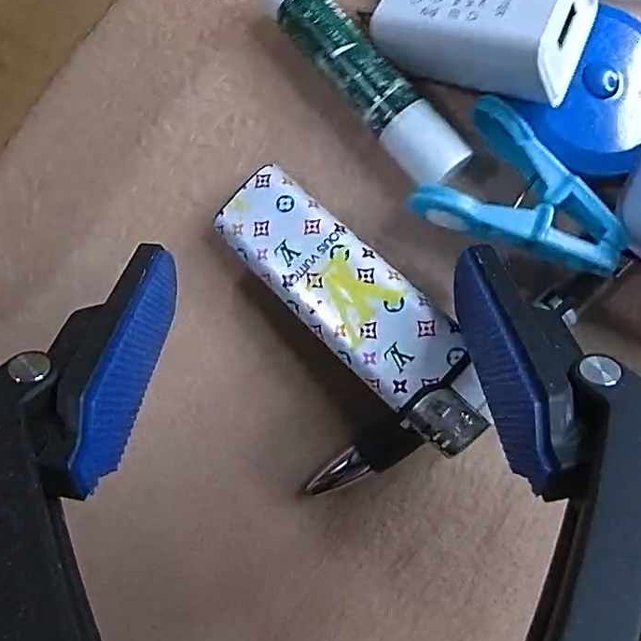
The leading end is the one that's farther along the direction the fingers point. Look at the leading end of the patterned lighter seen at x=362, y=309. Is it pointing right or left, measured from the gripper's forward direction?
Left.
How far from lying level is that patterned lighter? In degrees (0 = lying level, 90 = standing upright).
5 deg.
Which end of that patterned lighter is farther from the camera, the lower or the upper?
Upper.
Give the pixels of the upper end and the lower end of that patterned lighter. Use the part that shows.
x=241, y=184 and x=486, y=429
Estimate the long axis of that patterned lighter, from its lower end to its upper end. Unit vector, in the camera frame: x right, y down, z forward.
(-0.67, -0.72, 0.18)
